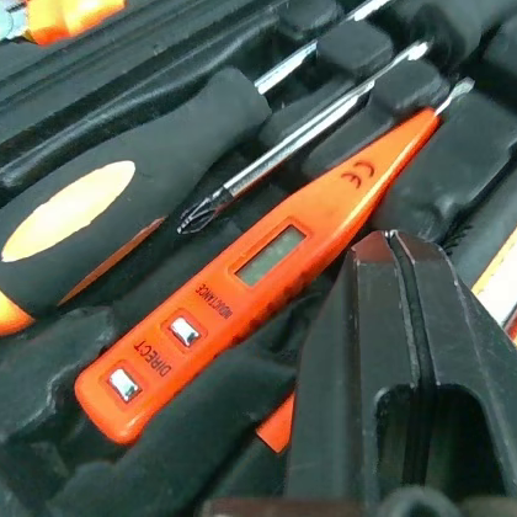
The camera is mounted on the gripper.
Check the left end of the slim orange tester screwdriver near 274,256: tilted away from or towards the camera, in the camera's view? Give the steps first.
Ends: left 88,419; right 436,113
Axis, right to left (right, down, forward): [-0.73, 0.64, -0.25]
Result: towards
